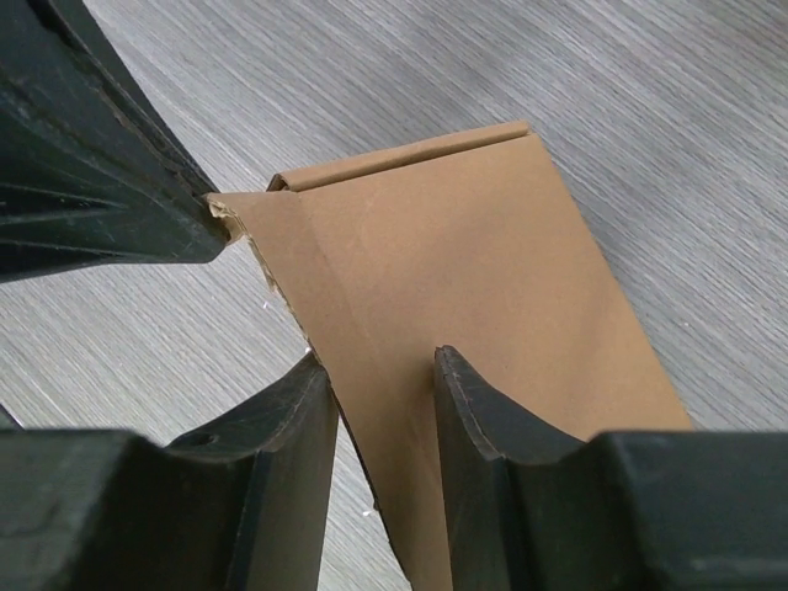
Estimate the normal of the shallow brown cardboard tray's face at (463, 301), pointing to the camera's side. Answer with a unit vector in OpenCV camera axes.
x=0.50, y=-0.31, z=-0.81
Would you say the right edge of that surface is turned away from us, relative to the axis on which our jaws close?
yes
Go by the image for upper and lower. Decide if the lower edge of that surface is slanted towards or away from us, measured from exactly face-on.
towards
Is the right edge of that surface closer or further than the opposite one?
further
